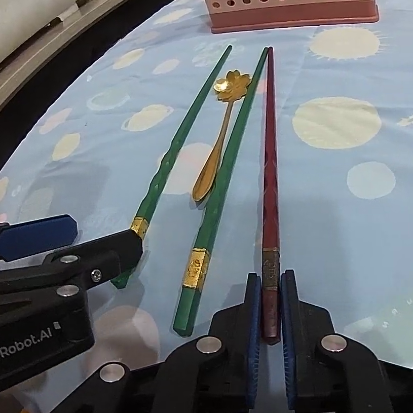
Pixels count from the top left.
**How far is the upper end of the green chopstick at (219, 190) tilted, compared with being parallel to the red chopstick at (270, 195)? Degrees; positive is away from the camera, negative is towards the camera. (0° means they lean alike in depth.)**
-4

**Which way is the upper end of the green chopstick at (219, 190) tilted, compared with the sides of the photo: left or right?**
Right.

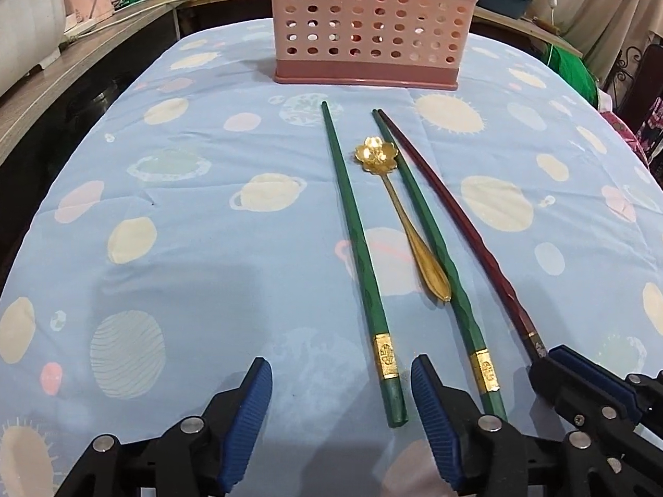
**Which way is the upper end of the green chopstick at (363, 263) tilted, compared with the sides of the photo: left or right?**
Left.

